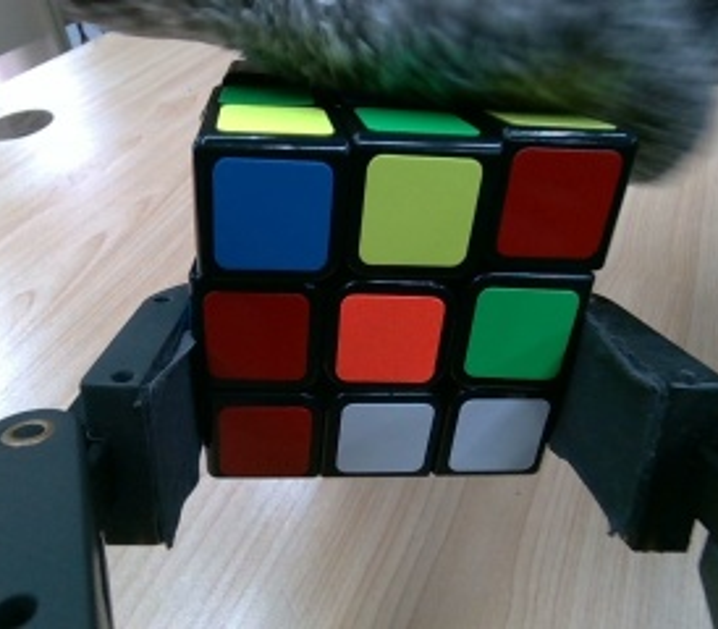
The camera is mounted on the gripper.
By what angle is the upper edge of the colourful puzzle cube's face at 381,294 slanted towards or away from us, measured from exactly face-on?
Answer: 25° towards us
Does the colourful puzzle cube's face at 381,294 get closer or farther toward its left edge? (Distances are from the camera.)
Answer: closer
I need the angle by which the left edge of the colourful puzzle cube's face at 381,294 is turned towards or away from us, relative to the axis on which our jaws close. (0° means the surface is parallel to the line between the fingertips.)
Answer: 3° towards us
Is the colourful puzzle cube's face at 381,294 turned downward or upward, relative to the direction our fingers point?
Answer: downward
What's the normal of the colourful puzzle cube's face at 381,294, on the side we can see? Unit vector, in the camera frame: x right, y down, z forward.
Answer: [0.12, 0.44, -0.89]
